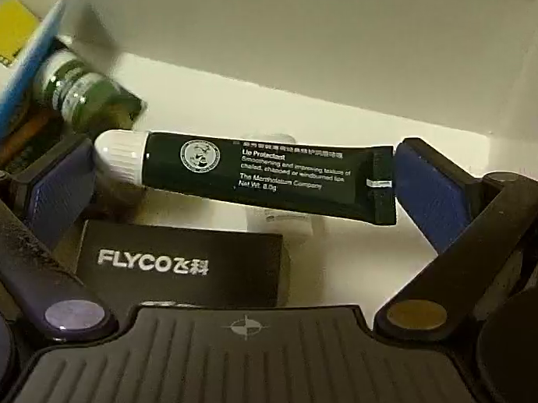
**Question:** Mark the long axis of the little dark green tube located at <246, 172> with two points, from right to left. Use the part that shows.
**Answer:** <400, 190> and <94, 146>

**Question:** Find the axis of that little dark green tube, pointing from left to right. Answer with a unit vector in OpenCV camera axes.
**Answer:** (0.99, 0.14, -0.04)

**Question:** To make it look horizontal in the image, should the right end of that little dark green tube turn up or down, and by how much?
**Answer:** turn it up by 8°

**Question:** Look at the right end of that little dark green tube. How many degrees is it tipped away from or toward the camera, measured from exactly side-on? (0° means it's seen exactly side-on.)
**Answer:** toward the camera by 5°

